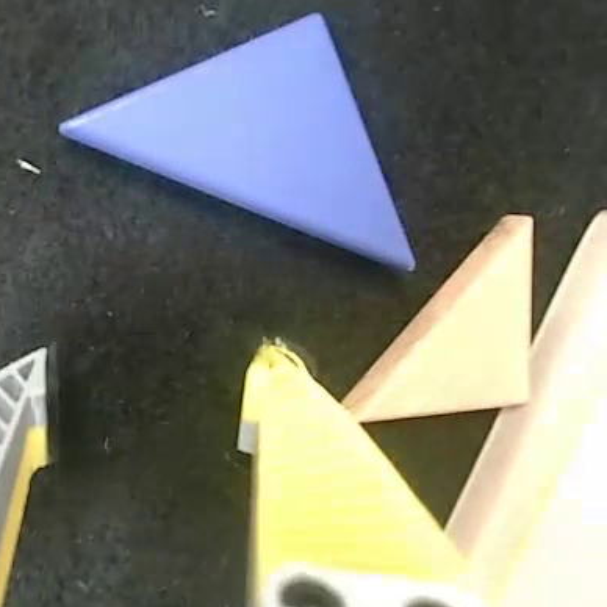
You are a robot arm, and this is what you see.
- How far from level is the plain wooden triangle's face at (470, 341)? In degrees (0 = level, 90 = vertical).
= 5 degrees
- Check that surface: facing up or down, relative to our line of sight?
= Down
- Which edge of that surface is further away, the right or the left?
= The right edge
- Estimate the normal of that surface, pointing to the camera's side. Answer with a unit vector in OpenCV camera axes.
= [0.41, 0.20, -0.89]
